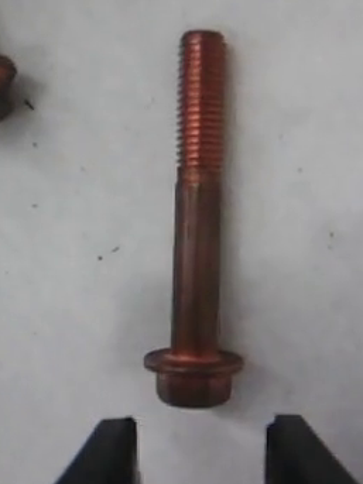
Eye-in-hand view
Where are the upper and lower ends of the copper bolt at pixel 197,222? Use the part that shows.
206,31 and 189,408

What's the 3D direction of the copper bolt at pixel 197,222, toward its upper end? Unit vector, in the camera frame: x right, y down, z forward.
x=0.04, y=-1.00, z=-0.06

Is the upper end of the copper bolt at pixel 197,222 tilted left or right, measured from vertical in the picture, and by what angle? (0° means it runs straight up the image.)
right by 3 degrees

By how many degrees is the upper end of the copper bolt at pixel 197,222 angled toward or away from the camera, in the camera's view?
toward by 2 degrees

